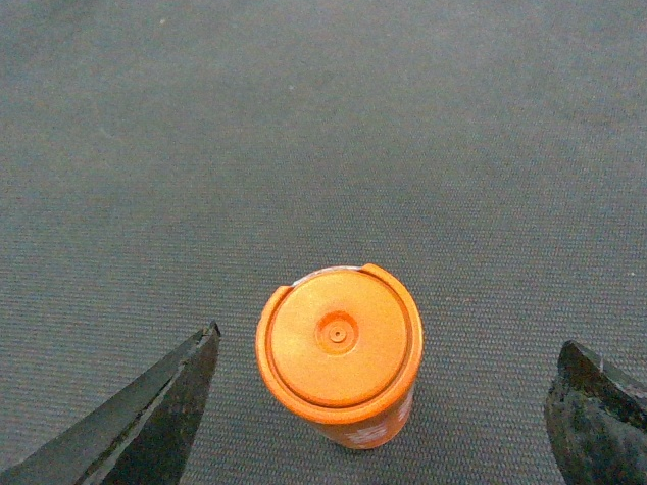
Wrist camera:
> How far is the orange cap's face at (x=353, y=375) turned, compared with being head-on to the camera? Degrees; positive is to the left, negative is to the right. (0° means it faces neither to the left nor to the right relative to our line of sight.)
3
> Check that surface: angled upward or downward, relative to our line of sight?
up
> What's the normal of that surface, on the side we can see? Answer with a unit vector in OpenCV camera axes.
[-0.12, -0.52, -0.85]
